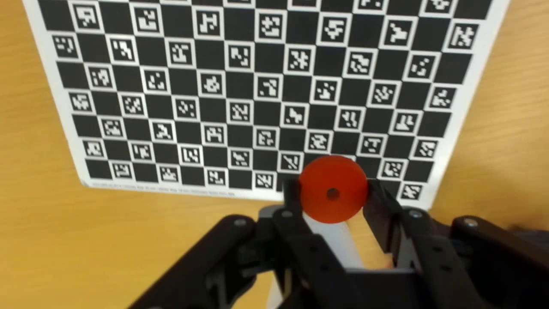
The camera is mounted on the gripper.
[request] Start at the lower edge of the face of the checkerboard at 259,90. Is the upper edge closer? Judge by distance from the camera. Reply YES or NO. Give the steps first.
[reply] Normal (right, down, forward): (-0.07, 0.50, -0.87)
Result: YES
